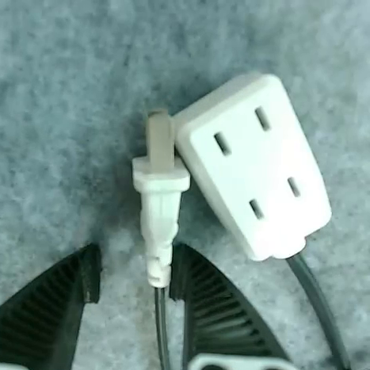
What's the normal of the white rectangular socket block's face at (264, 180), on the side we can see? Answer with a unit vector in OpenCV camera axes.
[0.24, 0.26, -0.94]
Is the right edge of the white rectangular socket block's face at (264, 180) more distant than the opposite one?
yes
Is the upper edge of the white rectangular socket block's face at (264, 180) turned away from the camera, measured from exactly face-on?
no
